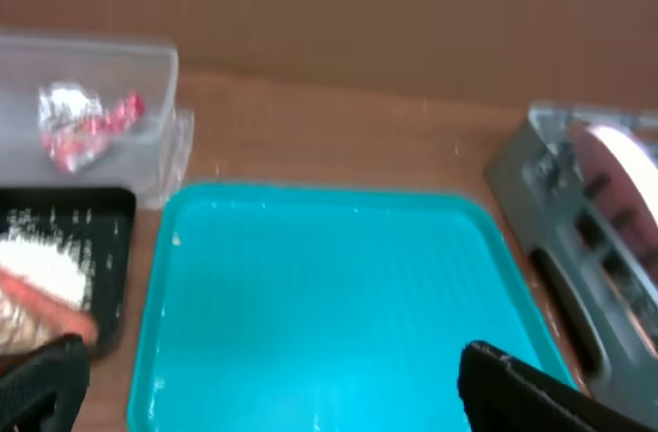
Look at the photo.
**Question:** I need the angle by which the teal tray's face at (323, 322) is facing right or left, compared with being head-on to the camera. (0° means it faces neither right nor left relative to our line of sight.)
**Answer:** Right by 13°

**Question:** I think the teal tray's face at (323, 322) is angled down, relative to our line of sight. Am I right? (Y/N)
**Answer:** N

